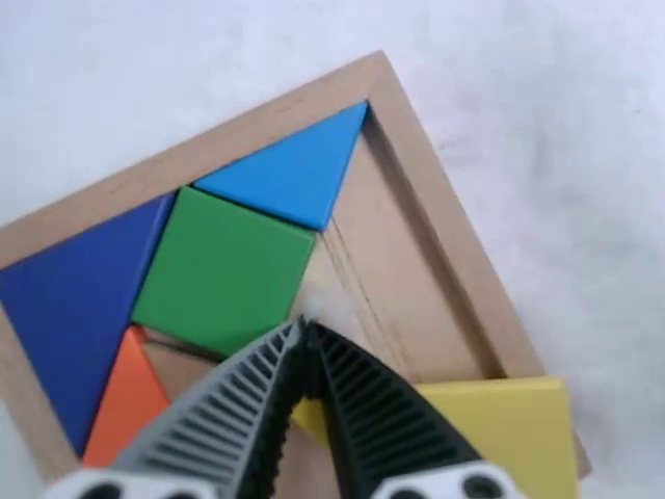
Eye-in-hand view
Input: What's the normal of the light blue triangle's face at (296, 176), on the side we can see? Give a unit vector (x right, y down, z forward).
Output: (0.04, -0.04, -1.00)
